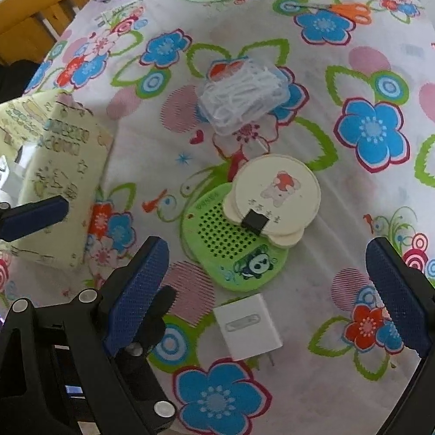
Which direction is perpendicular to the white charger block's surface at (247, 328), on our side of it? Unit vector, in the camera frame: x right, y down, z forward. (-0.24, -0.25, -0.94)
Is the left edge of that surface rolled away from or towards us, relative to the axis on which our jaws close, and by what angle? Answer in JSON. {"direction": "away", "degrees": 4}
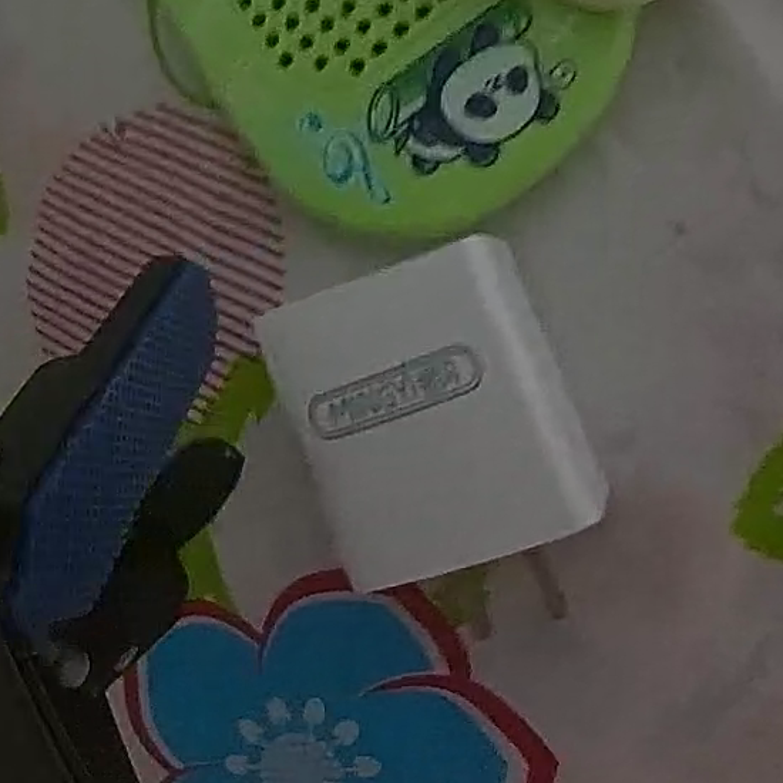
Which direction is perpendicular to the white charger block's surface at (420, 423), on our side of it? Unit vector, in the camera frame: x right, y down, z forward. (-0.30, 0.11, -0.95)
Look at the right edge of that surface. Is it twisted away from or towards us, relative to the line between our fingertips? towards
